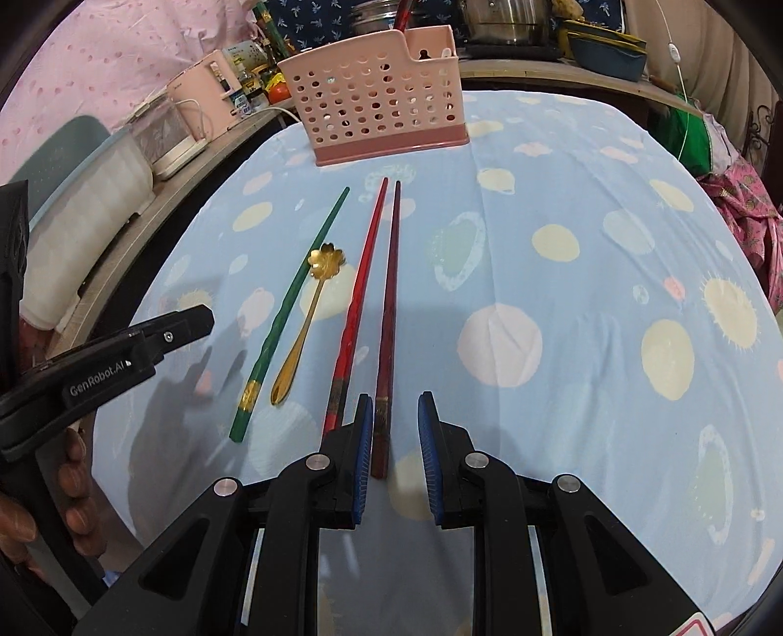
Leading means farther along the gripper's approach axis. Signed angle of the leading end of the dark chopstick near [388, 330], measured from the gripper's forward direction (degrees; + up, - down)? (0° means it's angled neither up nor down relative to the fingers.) 43
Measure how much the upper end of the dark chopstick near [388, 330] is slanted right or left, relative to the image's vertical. 4° right.
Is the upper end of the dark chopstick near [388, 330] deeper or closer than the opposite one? Deeper.
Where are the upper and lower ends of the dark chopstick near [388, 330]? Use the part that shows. [398, 181] and [379, 479]
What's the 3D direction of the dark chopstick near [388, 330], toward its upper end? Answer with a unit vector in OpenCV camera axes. [0.05, -0.82, 0.56]
